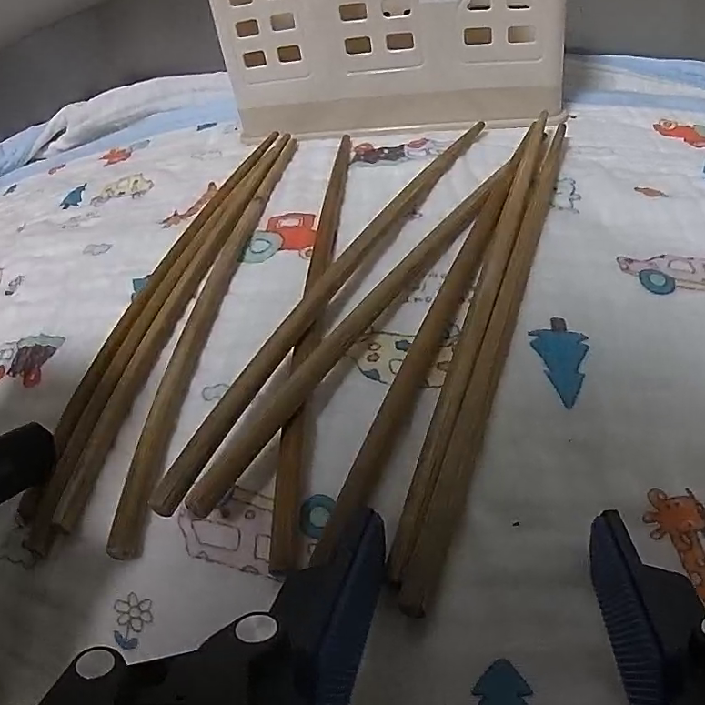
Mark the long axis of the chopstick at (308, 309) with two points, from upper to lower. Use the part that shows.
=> (483, 123) and (155, 511)
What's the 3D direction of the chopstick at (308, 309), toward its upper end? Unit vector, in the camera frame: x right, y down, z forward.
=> (0.48, -0.67, 0.57)
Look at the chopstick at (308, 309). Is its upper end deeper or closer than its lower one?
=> Deeper
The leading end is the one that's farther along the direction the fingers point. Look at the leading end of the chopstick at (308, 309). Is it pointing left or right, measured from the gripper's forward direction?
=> Right
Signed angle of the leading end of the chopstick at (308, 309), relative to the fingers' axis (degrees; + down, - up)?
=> -33
